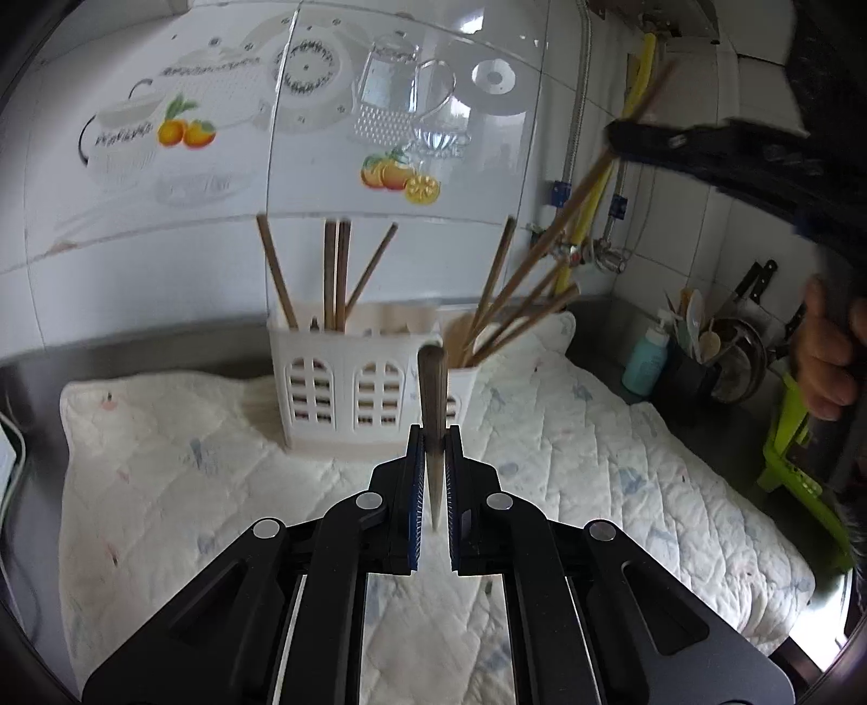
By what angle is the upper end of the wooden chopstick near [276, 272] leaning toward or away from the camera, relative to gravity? 13° toward
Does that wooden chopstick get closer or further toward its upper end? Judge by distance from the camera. closer
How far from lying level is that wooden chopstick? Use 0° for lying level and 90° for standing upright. 71°
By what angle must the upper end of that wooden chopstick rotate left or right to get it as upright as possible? turn it 14° right
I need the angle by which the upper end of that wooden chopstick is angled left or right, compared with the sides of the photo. 17° left
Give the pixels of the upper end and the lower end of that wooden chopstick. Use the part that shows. [260, 213] and [295, 330]
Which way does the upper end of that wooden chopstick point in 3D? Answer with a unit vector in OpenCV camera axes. [0.01, -0.69, -0.72]
